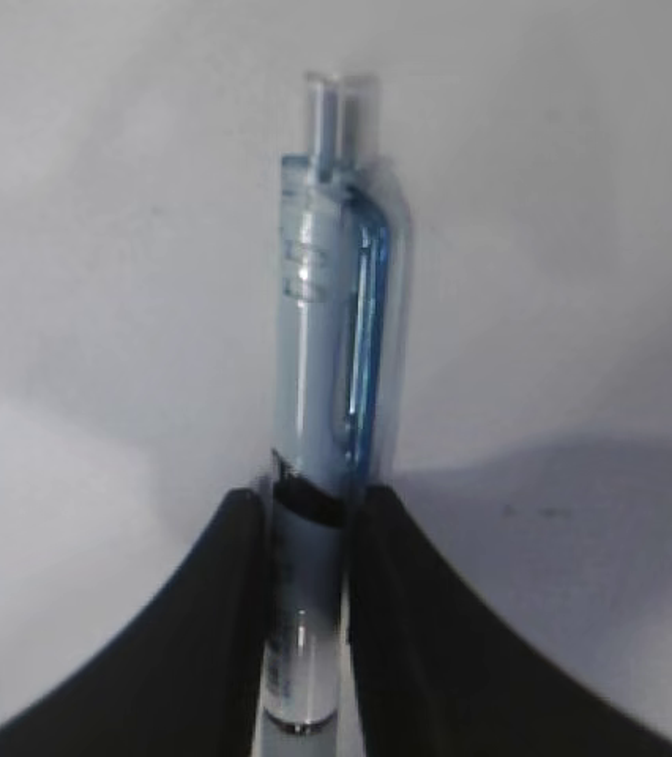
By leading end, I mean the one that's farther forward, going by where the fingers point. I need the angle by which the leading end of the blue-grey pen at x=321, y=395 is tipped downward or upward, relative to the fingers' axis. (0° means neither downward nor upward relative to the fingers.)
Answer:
75 degrees upward
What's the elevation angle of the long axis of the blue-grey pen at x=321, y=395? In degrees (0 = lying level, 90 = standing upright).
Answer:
1 degree
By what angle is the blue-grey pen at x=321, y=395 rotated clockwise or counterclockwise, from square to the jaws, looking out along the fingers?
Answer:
2 degrees clockwise
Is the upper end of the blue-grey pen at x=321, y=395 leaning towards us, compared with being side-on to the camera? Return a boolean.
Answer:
true
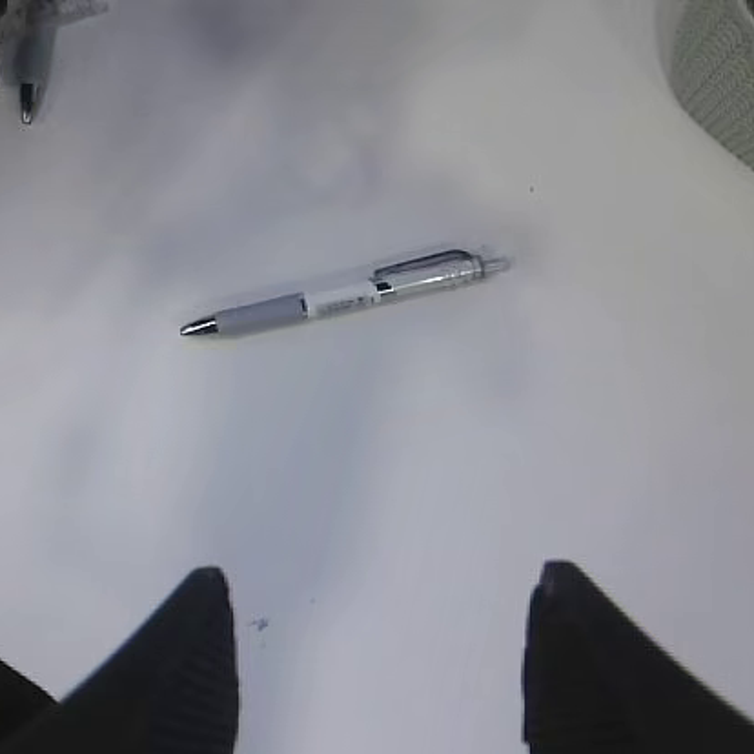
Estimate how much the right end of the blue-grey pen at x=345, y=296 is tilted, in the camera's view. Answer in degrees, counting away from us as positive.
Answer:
7
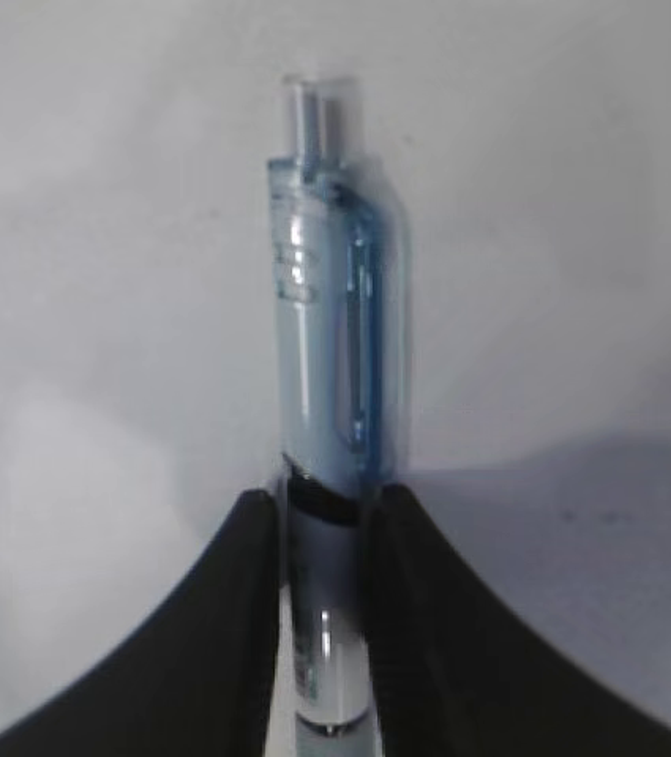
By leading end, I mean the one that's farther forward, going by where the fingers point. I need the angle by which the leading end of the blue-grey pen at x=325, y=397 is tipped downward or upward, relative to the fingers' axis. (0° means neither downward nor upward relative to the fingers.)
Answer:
70 degrees upward
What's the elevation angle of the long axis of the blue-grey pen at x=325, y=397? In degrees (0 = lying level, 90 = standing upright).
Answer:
6 degrees
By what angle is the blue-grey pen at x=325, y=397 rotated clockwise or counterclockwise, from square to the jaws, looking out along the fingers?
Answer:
2 degrees counterclockwise
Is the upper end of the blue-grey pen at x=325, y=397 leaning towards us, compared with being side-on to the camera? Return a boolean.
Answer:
true
